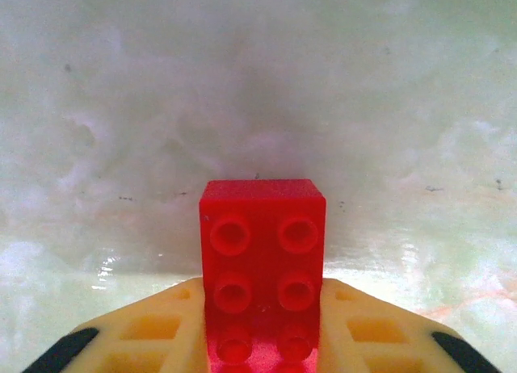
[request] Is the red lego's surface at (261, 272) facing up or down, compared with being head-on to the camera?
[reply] Down.
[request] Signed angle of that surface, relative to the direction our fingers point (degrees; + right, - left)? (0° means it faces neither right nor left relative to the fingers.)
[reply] 3
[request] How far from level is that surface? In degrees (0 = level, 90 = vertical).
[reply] 4 degrees.
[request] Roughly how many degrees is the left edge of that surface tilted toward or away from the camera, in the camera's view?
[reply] Toward by 2 degrees.
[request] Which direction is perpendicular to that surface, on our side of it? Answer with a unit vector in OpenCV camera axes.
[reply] x=0.02, y=0.19, z=-0.98
